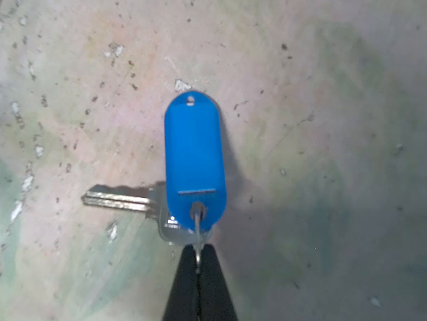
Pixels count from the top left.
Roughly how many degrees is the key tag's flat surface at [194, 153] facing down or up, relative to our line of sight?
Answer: Up by 3°.
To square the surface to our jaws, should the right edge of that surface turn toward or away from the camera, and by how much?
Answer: Turn it toward the camera by 4°.
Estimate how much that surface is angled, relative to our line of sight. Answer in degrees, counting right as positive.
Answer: 5
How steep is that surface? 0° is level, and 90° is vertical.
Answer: 14°.
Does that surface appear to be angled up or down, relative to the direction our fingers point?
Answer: Up.
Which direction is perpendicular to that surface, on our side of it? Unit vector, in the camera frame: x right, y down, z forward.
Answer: x=0.14, y=-0.04, z=-0.99
